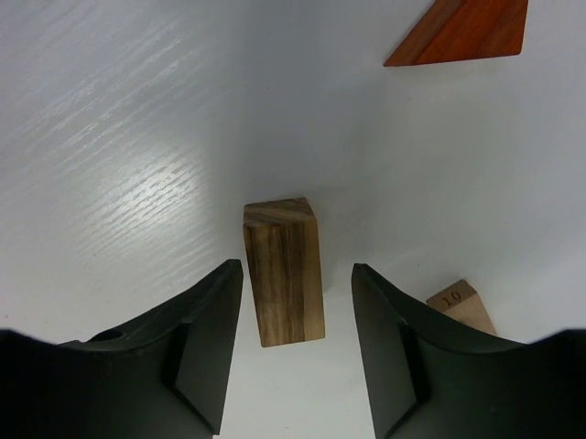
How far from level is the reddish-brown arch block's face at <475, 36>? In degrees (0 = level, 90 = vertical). 3°
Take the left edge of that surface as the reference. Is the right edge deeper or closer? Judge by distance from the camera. Deeper
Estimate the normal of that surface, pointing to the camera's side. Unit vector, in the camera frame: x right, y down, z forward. [0.11, 0.41, -0.90]
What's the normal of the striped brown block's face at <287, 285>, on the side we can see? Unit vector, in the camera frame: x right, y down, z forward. [0.13, 0.36, -0.92]
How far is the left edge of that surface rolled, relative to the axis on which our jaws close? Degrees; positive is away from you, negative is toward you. -8
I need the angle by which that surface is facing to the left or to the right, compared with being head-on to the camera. Right by 8°
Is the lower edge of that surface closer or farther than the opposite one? Farther
